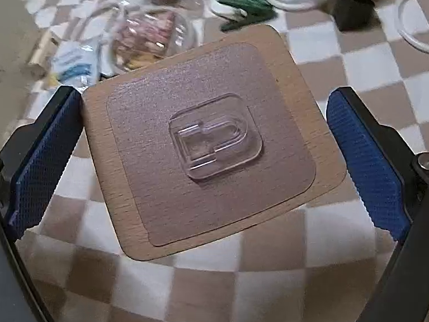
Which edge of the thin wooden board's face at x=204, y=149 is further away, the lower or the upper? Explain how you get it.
Normal (right, down, forward): x=-0.09, y=-0.12, z=-0.99
Result: upper

